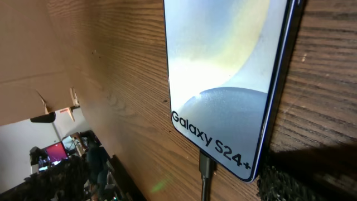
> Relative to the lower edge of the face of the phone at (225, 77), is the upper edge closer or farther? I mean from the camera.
closer
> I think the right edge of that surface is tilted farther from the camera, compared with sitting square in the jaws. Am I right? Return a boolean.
false
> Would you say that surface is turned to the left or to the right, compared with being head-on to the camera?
to the left
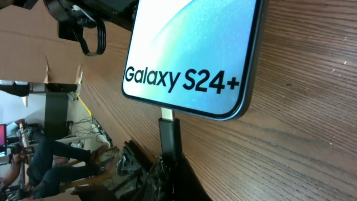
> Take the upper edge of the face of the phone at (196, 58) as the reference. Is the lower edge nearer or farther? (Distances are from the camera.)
nearer
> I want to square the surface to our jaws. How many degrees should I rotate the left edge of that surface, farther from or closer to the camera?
turn it 37 degrees closer to the camera
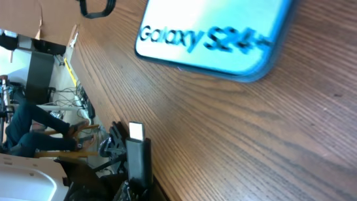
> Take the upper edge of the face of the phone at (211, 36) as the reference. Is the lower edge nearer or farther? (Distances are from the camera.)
nearer
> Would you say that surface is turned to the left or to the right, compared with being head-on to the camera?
to the left
